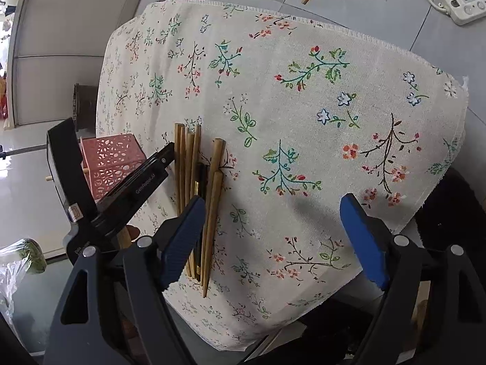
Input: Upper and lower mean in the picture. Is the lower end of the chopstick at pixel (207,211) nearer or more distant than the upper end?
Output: More distant.
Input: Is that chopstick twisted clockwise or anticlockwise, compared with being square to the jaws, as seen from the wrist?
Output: Clockwise.
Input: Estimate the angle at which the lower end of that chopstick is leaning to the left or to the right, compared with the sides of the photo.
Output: 6° left.
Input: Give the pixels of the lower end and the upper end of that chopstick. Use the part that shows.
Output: (201,285) and (217,137)
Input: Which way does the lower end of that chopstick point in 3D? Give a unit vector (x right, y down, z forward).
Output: [-0.19, 0.87, 0.46]
